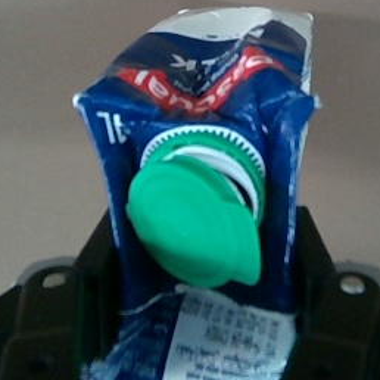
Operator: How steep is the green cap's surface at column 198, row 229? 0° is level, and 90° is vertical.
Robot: 18°
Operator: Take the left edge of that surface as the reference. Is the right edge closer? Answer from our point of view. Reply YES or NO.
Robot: YES
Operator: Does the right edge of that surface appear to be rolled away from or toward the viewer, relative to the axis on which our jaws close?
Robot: toward
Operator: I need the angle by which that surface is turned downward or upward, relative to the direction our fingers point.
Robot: down by 11°
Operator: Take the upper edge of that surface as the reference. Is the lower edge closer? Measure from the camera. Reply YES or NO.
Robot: NO
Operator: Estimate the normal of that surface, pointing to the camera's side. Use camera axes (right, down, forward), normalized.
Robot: [-0.37, 0.53, -0.76]
